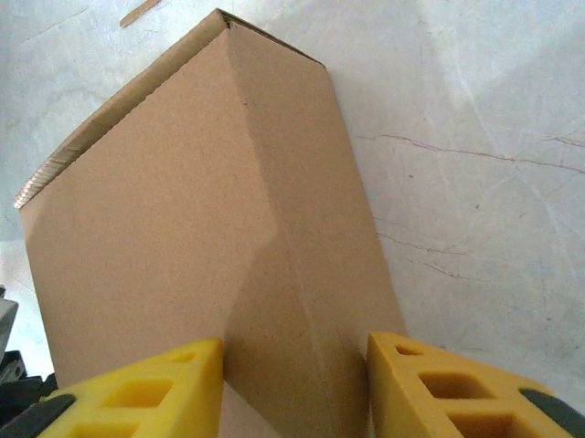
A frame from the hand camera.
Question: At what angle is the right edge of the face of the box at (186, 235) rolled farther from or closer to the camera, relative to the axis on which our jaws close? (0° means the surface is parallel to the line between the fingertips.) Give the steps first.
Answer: Normal (right, down, forward): (-0.56, 0.11, -0.82)
Line between the fingertips: (1.00, -0.01, 0.00)
Result: 34 degrees closer.

